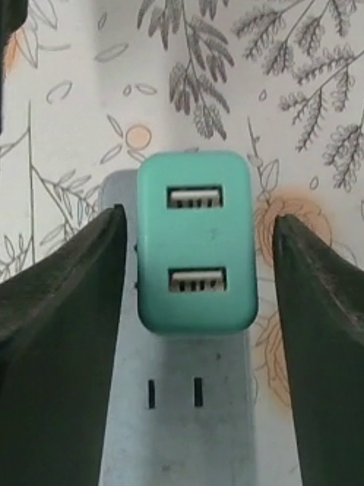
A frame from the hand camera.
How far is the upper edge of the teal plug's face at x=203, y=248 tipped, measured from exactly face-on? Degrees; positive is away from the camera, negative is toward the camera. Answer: 3
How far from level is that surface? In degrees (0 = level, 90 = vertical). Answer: 4°
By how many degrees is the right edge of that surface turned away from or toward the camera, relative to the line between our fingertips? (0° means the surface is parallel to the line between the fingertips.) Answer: away by 2°
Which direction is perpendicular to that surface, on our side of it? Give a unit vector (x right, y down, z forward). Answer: (-0.01, -0.07, -1.00)
